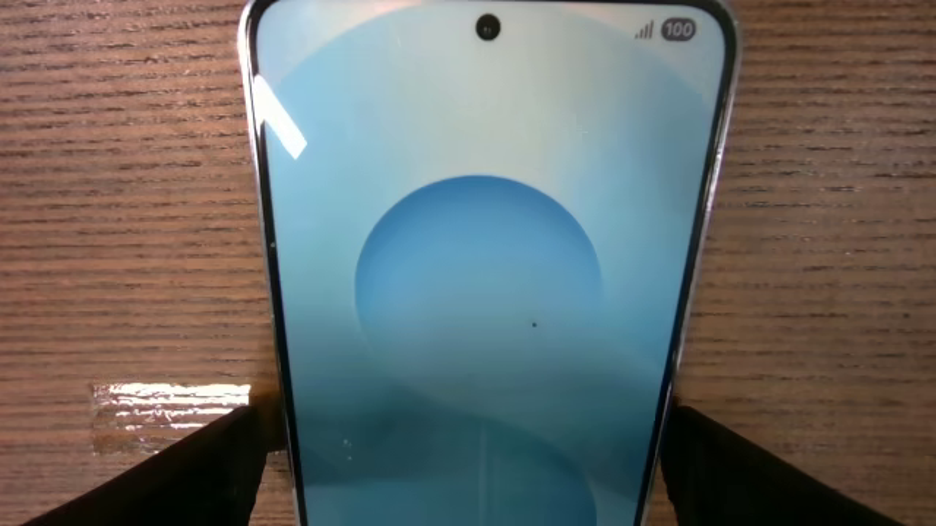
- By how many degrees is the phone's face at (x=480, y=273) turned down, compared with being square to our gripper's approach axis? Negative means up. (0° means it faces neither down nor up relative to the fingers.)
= -7
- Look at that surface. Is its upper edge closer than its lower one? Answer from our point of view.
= yes
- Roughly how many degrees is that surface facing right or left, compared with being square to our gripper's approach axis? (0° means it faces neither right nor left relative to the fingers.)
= 0 degrees
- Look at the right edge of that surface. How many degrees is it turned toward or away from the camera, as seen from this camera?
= away from the camera by 1 degree
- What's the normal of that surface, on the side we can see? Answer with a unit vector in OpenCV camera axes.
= x=-0.01, y=0.33, z=-0.94
